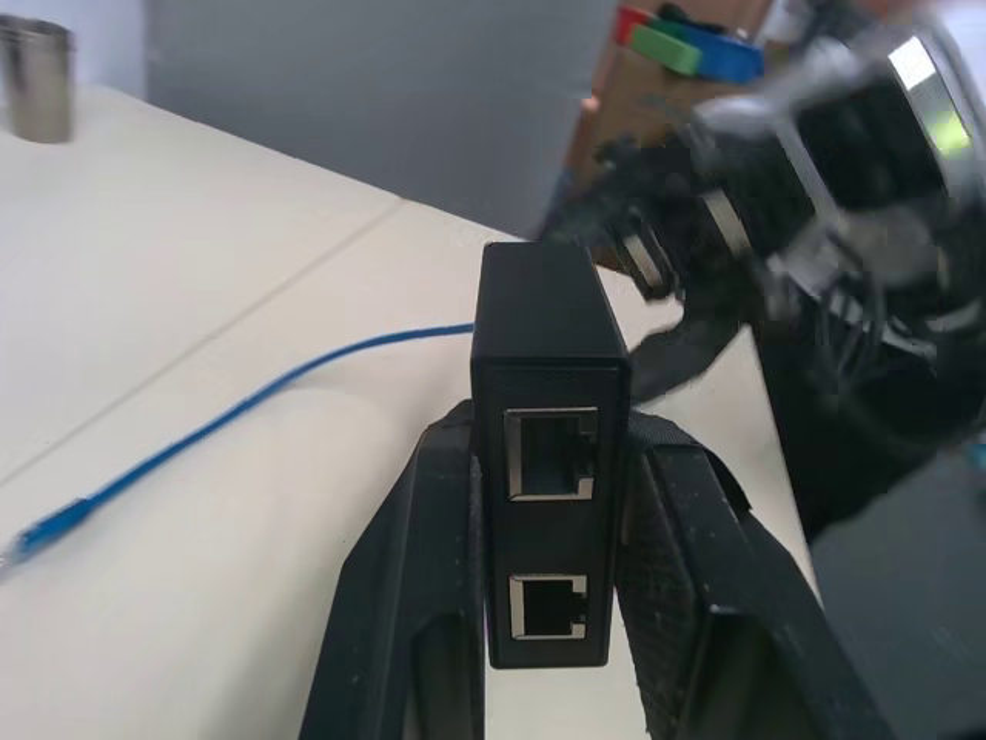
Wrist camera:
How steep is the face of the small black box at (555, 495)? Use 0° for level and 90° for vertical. 77°
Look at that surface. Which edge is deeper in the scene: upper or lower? lower
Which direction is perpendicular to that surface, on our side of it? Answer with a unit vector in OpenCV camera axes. x=-0.06, y=0.35, z=-0.94
